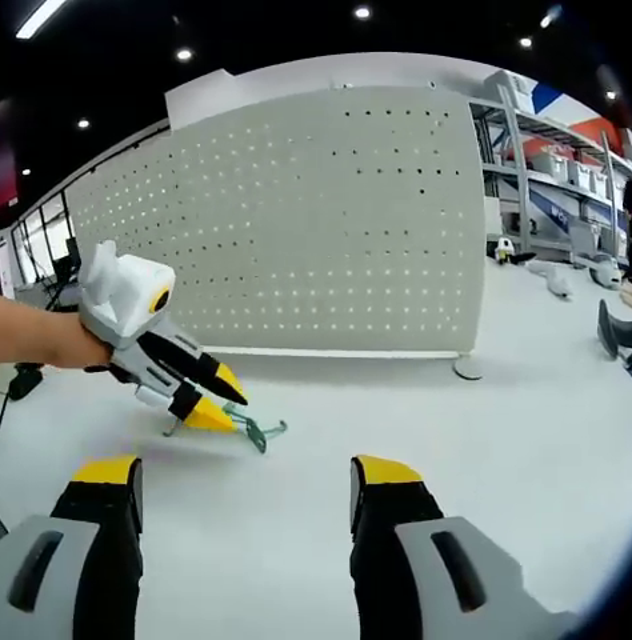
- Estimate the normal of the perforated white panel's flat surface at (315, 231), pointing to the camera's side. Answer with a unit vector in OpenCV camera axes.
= x=-0.16, y=0.42, z=-0.90
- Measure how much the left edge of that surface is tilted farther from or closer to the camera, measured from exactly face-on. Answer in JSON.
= {"direction": "farther", "degrees": 8}
